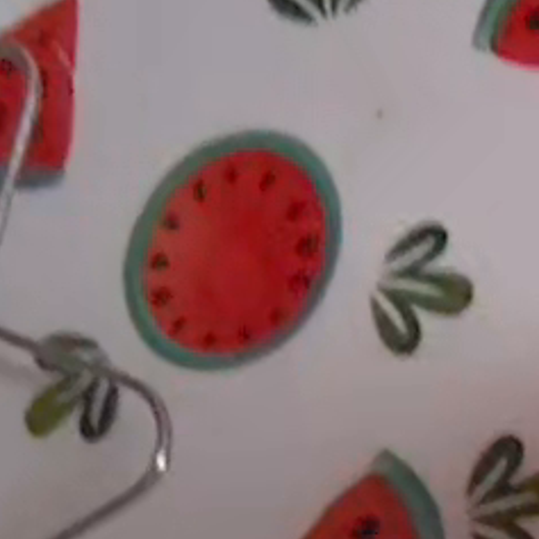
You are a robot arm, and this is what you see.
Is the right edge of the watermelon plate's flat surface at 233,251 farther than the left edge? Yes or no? No
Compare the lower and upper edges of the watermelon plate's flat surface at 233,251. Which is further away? The upper edge
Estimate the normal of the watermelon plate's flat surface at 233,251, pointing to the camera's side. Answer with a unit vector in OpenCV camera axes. [-0.49, -0.46, -0.74]
